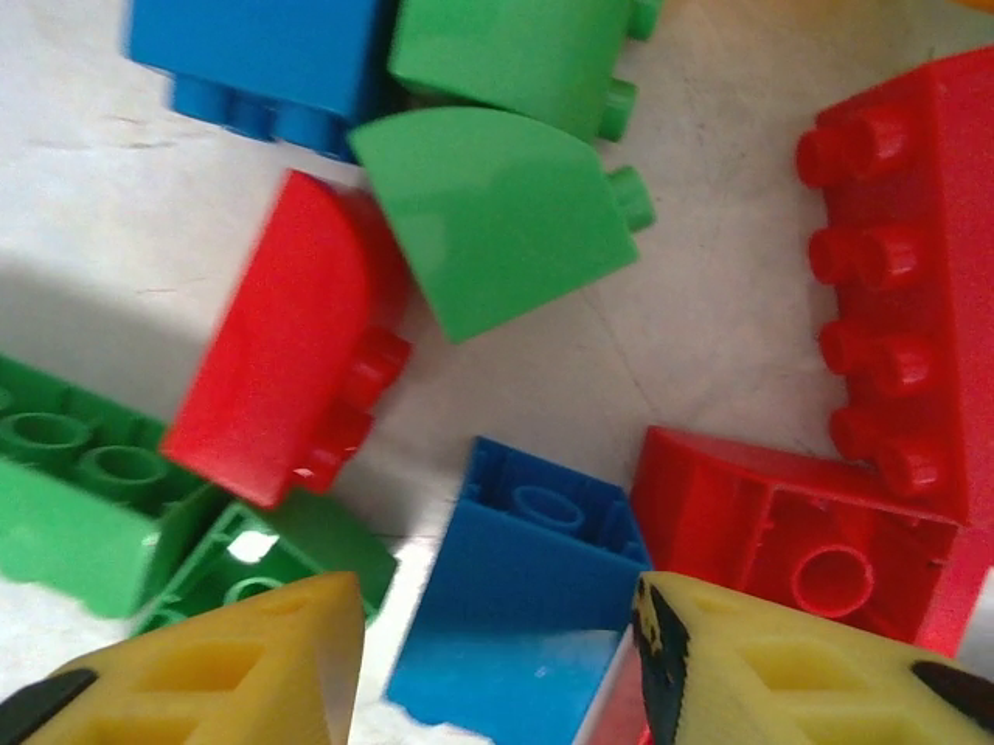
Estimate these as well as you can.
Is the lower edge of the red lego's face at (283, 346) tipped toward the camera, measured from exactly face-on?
no

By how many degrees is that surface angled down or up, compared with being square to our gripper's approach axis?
up by 14 degrees

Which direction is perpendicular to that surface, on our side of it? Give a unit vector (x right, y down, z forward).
[-0.03, 0.21, -0.98]

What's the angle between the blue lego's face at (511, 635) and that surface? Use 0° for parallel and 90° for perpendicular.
1 degree

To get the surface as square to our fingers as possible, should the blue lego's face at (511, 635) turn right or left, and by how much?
turn it right by 3 degrees

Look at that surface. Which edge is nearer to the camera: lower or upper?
upper

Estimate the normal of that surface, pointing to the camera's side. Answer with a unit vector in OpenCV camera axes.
[-0.05, 0.20, -0.98]

